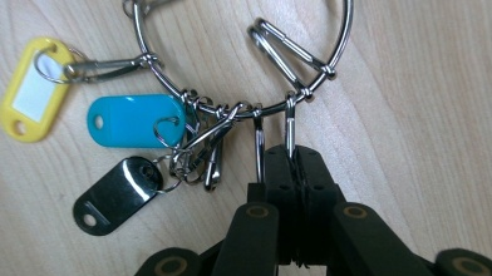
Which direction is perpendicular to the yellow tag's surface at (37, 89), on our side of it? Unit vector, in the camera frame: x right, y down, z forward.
x=-0.05, y=0.10, z=-0.99
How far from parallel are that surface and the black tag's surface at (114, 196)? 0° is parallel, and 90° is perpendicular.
2°
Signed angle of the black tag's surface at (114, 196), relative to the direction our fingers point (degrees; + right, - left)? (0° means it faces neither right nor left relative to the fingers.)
1
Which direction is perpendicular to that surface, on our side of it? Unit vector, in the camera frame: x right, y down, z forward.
x=-0.05, y=0.13, z=-0.99
